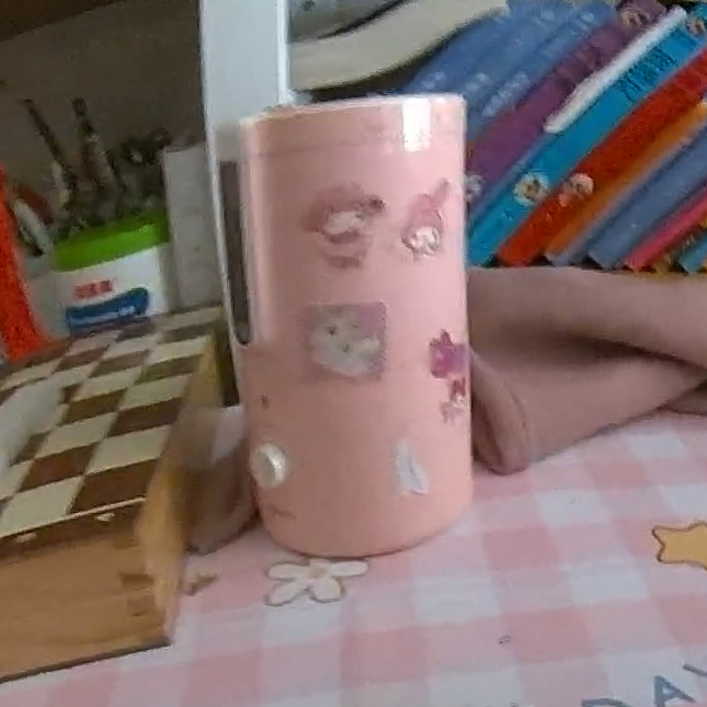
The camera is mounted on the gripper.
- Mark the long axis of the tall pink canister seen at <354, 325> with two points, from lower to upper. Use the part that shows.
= <359, 556> and <364, 98>
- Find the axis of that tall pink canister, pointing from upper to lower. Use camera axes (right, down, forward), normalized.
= x=0.03, y=0.95, z=0.30
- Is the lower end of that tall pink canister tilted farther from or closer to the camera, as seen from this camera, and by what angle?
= 17° farther from the camera
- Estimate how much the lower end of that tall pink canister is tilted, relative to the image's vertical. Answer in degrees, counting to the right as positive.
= -1
